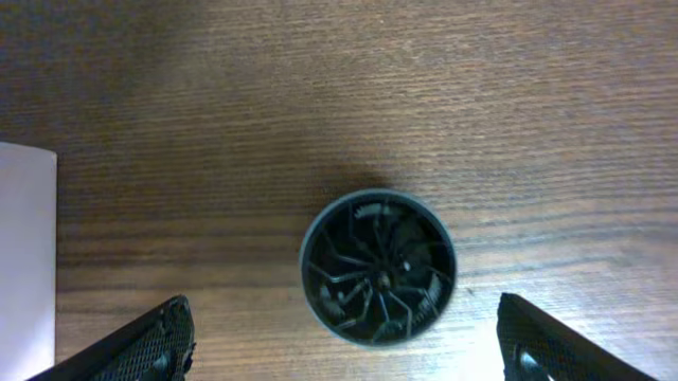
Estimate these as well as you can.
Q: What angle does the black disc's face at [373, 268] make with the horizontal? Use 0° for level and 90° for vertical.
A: 2°
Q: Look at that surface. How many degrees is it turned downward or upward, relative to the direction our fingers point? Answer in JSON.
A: {"direction": "up", "degrees": 30}
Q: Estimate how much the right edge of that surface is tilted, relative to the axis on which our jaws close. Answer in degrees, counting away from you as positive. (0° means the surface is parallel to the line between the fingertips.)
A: -2
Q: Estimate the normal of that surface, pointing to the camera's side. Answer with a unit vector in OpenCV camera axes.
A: [-0.03, -0.08, -1.00]
